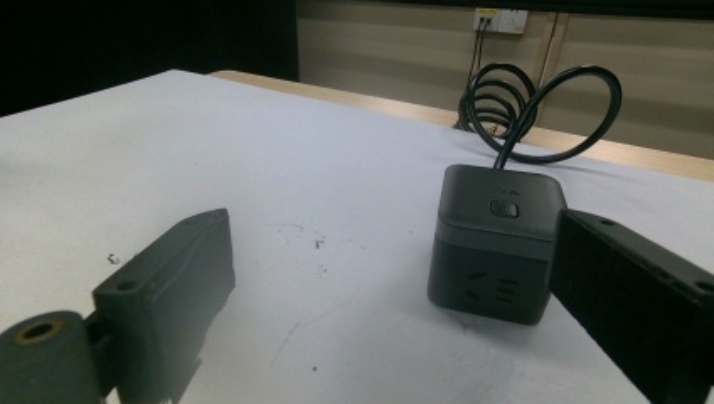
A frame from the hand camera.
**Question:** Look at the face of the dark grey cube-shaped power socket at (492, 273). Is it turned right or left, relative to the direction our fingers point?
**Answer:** left

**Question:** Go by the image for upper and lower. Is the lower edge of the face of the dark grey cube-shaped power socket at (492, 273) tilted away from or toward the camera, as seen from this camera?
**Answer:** away

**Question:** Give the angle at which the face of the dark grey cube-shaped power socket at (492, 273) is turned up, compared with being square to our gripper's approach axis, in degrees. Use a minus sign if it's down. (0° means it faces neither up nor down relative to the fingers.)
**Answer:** -17

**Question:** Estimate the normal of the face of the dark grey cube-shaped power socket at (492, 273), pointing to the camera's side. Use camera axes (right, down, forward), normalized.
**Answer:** x=-0.28, y=0.54, z=-0.79

